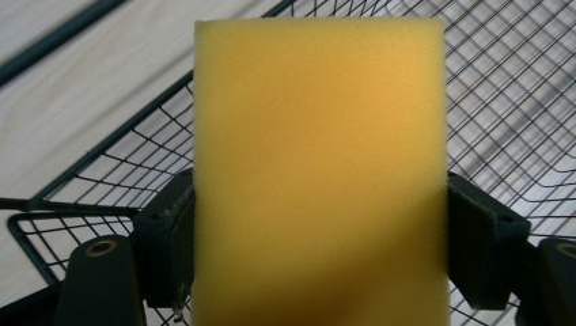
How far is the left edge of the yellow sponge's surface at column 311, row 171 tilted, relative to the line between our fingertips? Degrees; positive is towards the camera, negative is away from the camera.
0
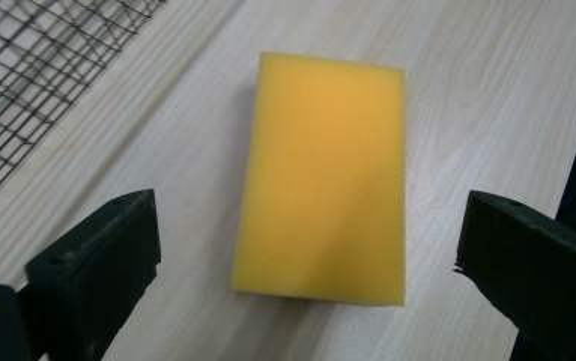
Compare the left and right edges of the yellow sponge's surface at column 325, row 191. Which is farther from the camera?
The right edge.
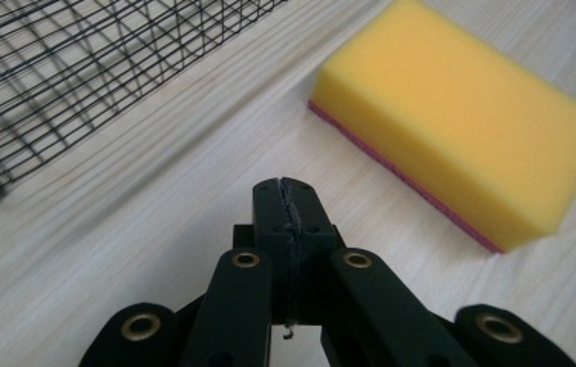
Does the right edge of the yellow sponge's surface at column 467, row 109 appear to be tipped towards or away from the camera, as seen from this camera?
Away.
